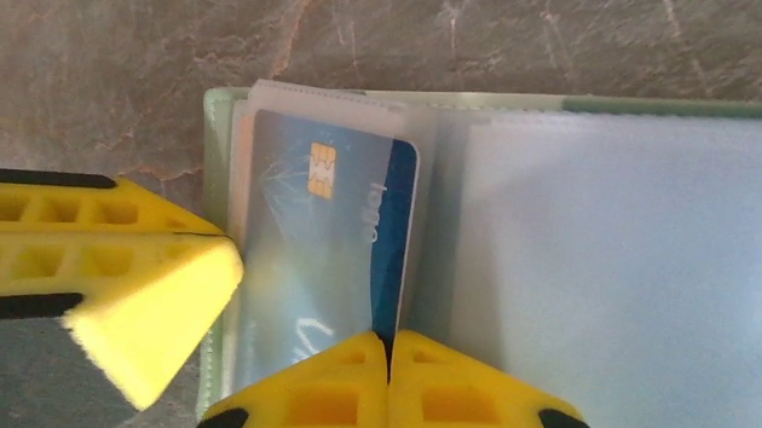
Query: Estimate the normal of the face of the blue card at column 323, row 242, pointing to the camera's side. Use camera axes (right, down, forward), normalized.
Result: [-0.68, 0.09, -0.73]
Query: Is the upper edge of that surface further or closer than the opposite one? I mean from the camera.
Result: Closer
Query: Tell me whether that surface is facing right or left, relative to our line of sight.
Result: Left
